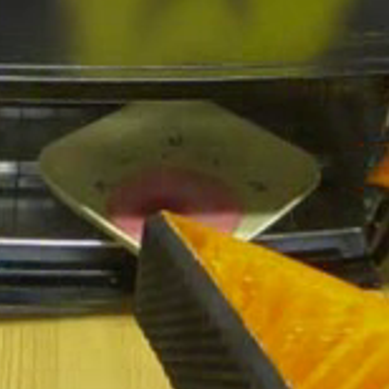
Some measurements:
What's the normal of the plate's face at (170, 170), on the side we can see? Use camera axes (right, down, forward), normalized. (0.13, -0.72, -0.68)
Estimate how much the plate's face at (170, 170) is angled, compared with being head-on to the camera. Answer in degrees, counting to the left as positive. -10
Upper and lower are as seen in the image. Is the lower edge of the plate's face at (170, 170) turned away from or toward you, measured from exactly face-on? Toward me
